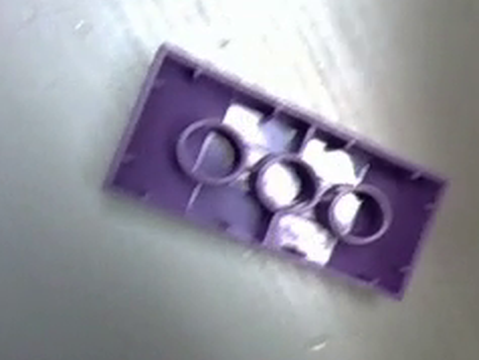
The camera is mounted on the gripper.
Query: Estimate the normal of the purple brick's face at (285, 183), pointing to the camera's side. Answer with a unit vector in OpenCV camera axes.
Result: (0.07, -0.03, -1.00)
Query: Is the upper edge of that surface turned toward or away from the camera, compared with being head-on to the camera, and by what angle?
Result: 1 degree away from the camera.
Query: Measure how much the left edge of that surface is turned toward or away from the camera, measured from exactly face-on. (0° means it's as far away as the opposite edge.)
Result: 7 degrees toward the camera.
